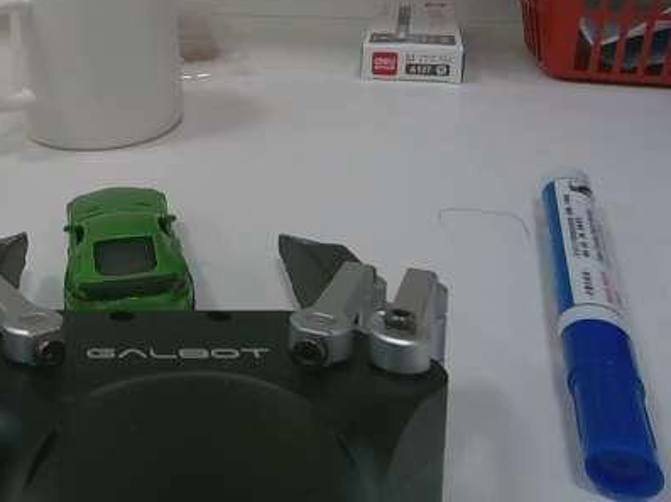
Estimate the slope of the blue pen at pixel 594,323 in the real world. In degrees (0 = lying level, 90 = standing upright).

0 deg

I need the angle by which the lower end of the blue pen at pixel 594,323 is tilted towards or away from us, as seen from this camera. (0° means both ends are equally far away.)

59 deg towards

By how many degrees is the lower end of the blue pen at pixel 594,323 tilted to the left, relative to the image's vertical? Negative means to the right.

-11

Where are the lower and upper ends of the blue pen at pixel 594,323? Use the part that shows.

629,499 and 567,173

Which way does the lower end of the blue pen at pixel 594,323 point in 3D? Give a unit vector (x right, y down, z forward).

(-0.22, 0.50, -0.84)

